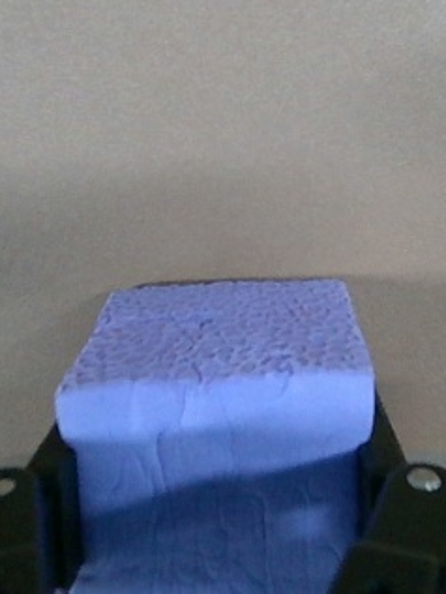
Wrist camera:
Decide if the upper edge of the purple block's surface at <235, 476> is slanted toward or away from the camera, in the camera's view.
toward
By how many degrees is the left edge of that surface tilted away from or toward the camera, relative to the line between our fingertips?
1° toward
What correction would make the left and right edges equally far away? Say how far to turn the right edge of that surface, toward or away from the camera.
turn it 2° away from the camera
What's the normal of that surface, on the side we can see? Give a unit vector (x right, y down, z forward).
x=-0.05, y=0.26, z=-0.96
